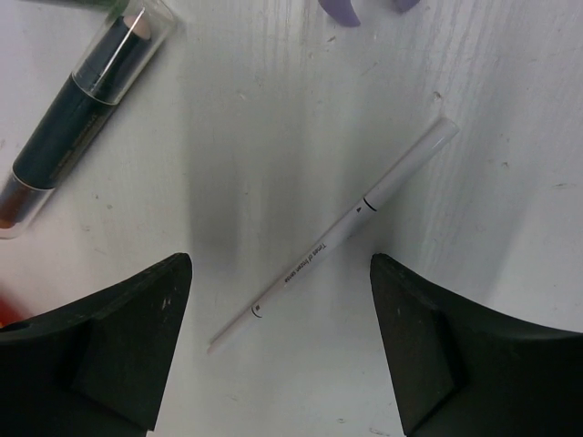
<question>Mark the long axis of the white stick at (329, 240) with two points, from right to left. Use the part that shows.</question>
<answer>(454, 123) and (208, 353)</answer>
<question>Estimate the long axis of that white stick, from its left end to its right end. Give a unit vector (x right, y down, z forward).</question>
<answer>x=0.64, y=-0.66, z=-0.40</answer>
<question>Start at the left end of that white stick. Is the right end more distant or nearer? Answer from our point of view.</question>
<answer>nearer</answer>
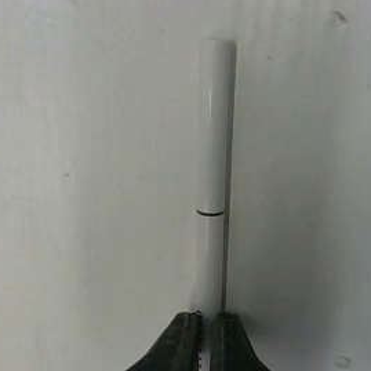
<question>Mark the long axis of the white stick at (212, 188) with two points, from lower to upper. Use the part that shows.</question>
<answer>(207, 328) and (218, 39)</answer>
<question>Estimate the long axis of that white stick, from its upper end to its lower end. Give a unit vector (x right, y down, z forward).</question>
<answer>x=-0.02, y=0.95, z=0.31</answer>
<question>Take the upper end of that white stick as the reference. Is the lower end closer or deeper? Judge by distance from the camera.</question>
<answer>deeper</answer>
